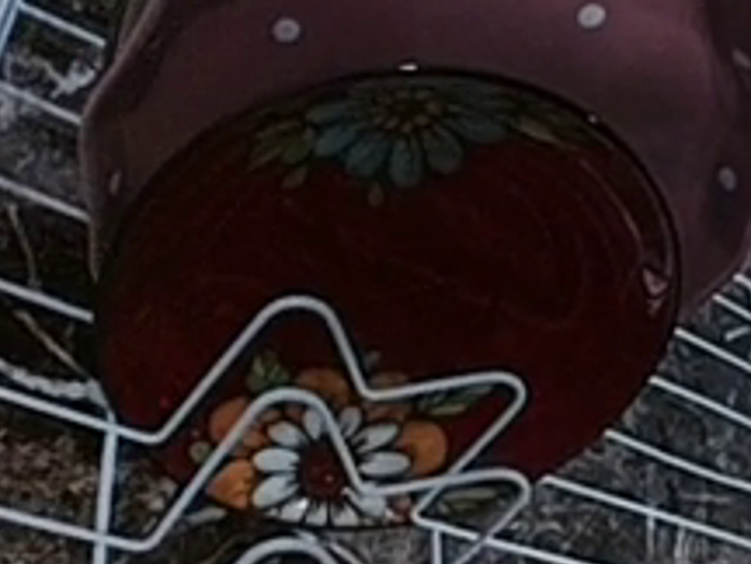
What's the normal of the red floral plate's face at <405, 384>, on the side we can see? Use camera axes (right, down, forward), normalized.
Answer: (0.11, 0.55, -0.83)
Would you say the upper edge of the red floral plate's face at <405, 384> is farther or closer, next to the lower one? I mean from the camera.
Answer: closer
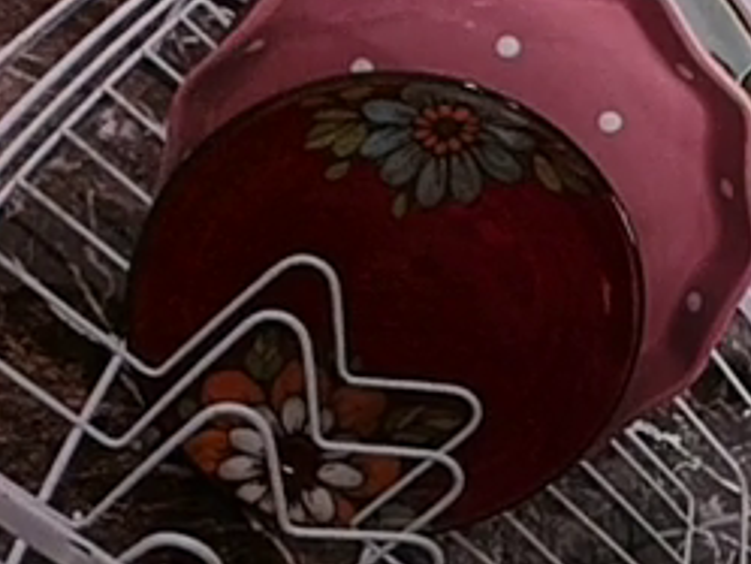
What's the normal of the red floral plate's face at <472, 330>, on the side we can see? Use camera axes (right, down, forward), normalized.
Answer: (-0.10, 0.33, -0.94)
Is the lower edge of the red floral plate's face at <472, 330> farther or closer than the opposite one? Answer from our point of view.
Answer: farther
